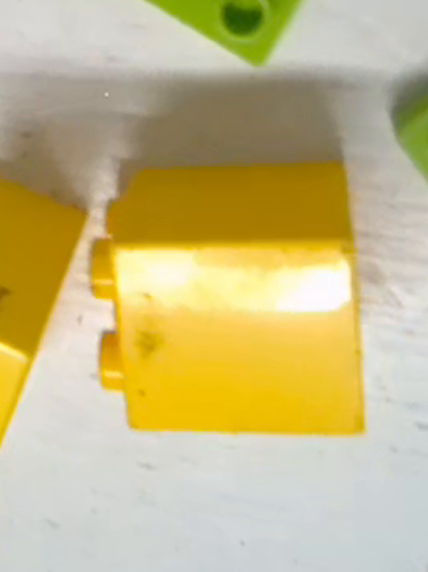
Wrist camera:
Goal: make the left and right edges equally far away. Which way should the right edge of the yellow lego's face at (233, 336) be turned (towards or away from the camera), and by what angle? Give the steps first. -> Normal (right, down, forward): [-0.05, 0.45, -0.89]
Result: turn it away from the camera by 2°
